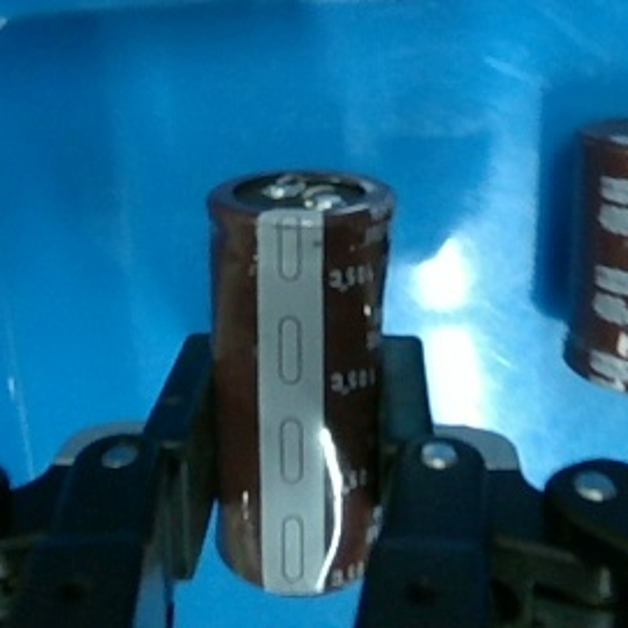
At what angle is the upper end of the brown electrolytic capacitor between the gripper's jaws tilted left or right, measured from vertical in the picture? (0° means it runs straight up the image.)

0 deg.

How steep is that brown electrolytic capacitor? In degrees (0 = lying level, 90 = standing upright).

4 deg.

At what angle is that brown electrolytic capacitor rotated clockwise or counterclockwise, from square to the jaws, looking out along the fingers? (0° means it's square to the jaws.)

Clockwise by 1 deg.

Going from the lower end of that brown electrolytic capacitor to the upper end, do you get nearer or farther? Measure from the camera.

Nearer.

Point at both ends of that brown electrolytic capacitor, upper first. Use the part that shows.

(297, 172) and (297, 594)

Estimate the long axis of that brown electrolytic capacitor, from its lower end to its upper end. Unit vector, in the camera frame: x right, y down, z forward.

x=-0.01, y=-0.95, z=-0.31

